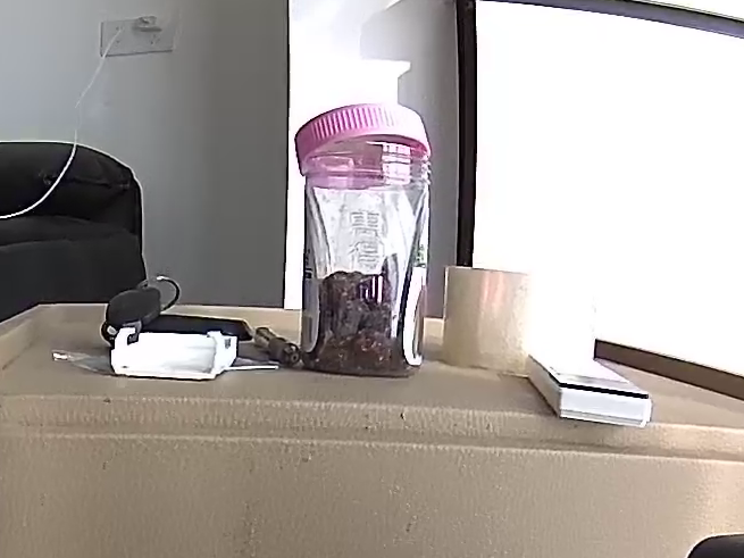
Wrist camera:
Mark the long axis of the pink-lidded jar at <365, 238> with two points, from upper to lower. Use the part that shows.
<363, 102> and <362, 374>
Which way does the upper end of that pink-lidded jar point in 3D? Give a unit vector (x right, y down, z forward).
(0.03, -0.97, 0.25)
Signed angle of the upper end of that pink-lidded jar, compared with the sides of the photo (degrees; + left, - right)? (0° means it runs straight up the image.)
0
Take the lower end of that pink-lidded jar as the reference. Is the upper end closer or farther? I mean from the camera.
Farther
